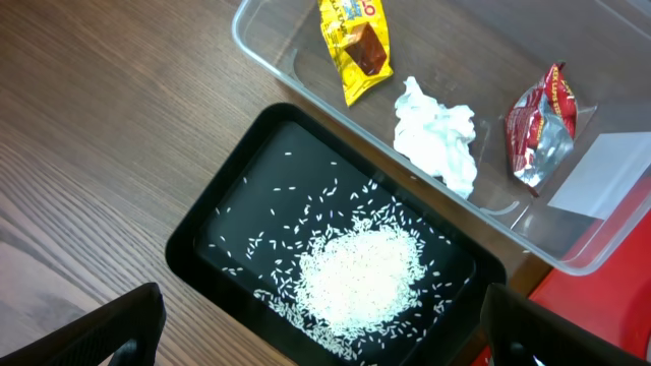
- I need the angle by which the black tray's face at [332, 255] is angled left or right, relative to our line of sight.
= 0°
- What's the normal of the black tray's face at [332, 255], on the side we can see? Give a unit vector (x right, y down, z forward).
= (-0.03, 0.04, -1.00)
